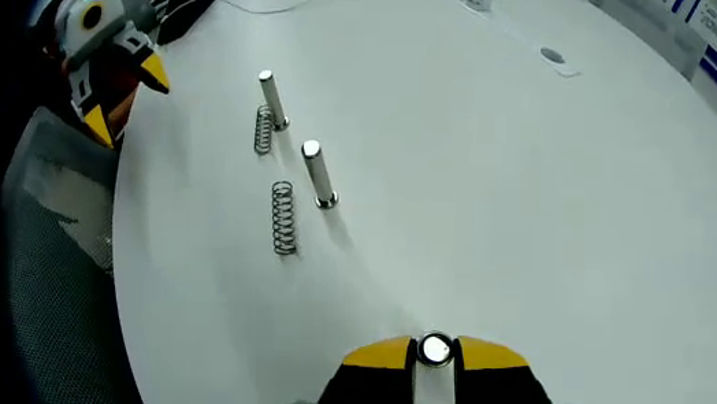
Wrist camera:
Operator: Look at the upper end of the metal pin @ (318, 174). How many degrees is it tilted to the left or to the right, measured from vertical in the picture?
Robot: to the left by 18°
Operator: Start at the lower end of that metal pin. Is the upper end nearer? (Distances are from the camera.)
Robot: yes
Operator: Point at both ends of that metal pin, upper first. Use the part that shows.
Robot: (308, 140) and (330, 208)
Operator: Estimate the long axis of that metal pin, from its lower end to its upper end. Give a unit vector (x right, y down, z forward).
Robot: [-0.09, -0.49, -0.87]
